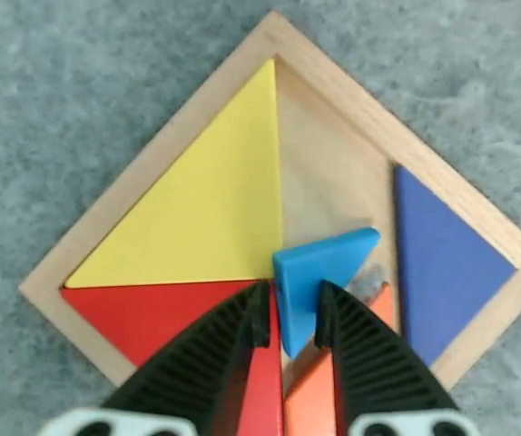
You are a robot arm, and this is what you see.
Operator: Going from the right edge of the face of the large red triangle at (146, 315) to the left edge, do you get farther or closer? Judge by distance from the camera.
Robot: farther
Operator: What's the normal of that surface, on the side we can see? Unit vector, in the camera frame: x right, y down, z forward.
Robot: [-0.12, -0.04, -0.99]
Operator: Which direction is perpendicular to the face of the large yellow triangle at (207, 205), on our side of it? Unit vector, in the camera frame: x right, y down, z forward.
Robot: [-0.13, -0.06, -0.99]
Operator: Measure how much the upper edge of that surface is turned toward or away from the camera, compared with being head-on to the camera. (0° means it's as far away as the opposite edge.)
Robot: away by 5°
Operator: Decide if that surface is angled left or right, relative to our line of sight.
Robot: left
